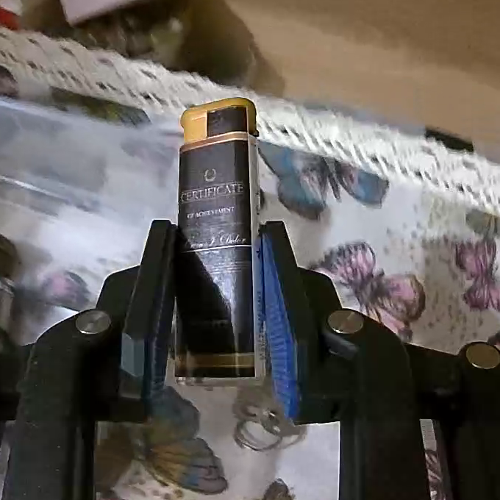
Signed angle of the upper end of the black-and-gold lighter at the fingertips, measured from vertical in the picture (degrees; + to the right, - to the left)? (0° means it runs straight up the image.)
1

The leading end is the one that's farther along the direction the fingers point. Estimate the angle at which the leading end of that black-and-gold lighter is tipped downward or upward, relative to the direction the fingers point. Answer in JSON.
{"direction": "up", "degrees": 49}

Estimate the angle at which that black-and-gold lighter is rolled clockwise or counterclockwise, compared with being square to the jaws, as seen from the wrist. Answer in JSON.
{"direction": "CW", "degrees": 2}

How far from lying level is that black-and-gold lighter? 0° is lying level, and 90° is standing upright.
20 degrees

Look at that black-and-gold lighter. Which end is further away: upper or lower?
upper

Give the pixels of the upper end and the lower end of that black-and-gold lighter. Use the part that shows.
220,97 and 213,382

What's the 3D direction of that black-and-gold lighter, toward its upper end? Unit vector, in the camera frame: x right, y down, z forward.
x=0.00, y=-0.98, z=0.18

